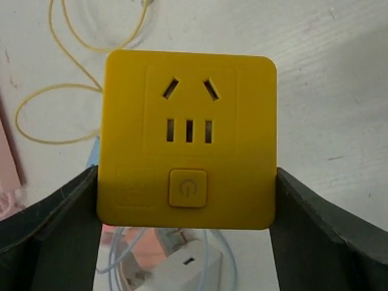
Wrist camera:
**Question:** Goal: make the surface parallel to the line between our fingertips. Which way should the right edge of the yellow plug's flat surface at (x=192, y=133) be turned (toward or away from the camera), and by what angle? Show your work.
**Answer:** Normal (right, down, forward): [0.09, 0.01, -1.00]
Line between the fingertips: [1.00, 0.00, 0.01]
Result: Turn it 5 degrees toward the camera

